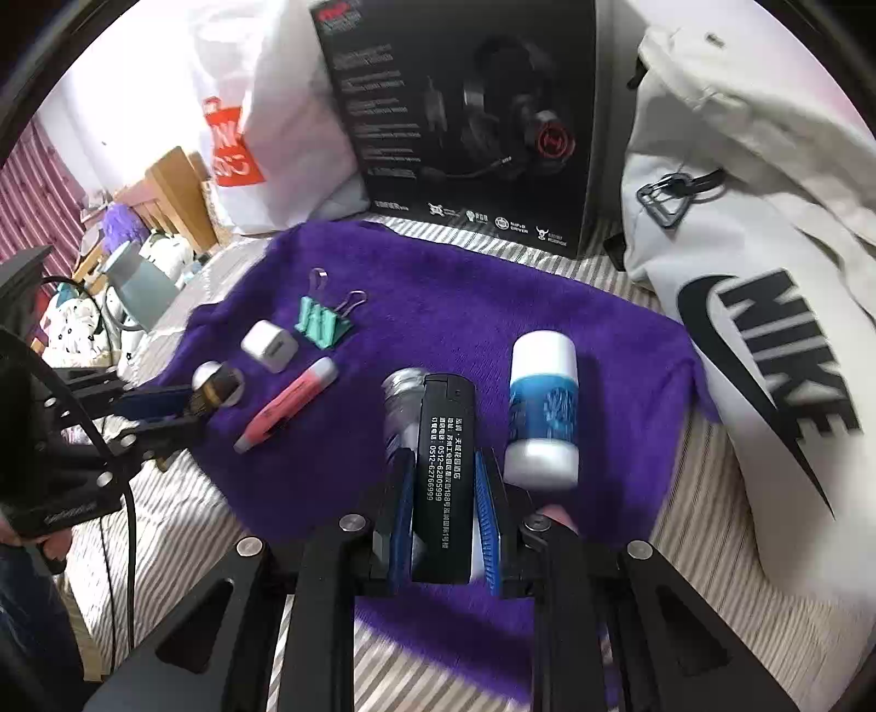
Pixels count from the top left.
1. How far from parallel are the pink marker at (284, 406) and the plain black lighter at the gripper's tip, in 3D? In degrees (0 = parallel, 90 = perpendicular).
46°
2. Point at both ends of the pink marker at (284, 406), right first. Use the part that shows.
(333, 363) and (236, 451)
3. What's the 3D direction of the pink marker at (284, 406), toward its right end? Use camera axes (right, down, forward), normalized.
[0.74, -0.63, 0.25]
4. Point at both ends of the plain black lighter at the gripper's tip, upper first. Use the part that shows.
(447, 373) and (442, 584)
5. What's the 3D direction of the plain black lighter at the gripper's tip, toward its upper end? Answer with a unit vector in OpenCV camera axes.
[0.04, -0.85, 0.52]
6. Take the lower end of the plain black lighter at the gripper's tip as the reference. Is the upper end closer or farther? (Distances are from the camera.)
Farther
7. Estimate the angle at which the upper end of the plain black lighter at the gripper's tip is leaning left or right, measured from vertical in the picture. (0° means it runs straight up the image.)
1° right
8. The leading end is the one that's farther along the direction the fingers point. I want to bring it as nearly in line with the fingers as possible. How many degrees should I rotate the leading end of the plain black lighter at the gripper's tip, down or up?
Turn it 47° down
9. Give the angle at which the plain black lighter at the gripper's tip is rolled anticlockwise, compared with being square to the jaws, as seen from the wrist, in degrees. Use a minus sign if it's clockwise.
-2
